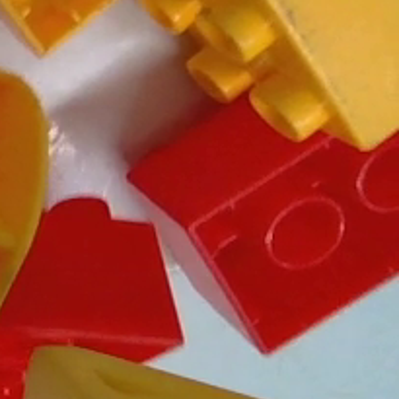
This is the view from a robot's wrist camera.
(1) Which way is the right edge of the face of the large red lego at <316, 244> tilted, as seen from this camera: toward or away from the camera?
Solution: away
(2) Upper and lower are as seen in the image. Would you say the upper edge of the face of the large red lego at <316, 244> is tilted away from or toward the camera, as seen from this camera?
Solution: toward
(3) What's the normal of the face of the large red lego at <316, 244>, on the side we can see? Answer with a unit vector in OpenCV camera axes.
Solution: (0.49, 0.45, -0.75)
